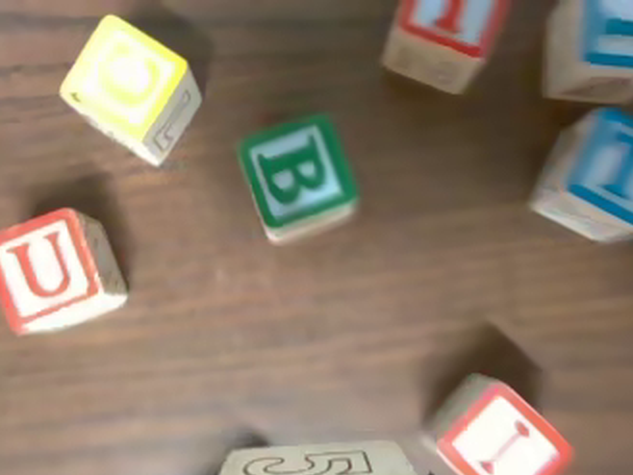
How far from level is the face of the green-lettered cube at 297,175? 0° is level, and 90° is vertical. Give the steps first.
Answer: Normal (right, down, forward): [0.03, -0.13, -0.99]
Up: [0.03, -0.14, -0.99]
Result: 0 degrees
